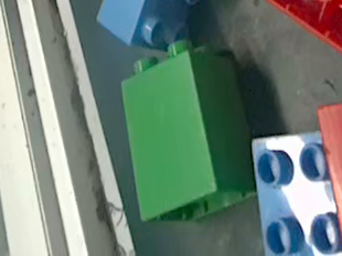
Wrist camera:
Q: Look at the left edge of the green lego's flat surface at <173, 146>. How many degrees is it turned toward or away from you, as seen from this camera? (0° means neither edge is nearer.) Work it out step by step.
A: Normal (right, down, forward): (-0.55, -0.04, -0.84)
Result: 33 degrees away from me
